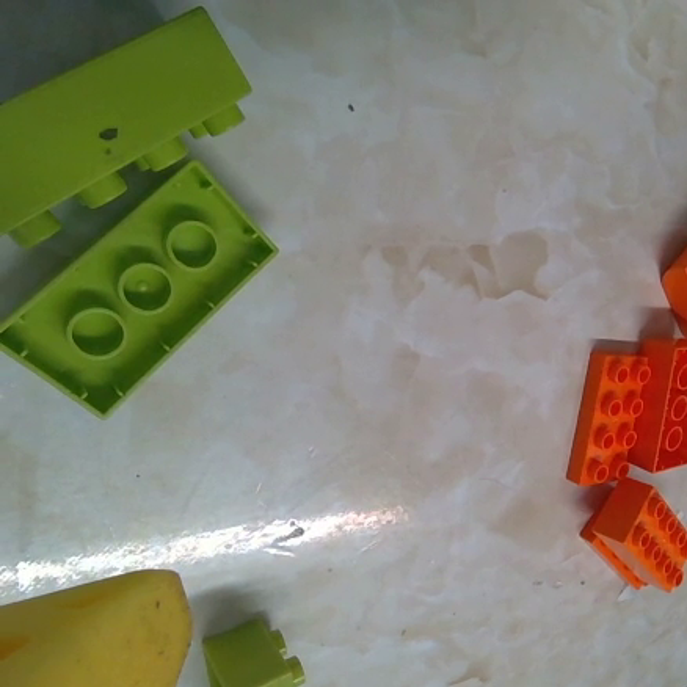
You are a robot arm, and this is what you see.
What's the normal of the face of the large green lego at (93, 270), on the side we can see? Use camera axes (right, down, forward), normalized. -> [0.38, 0.15, -0.91]
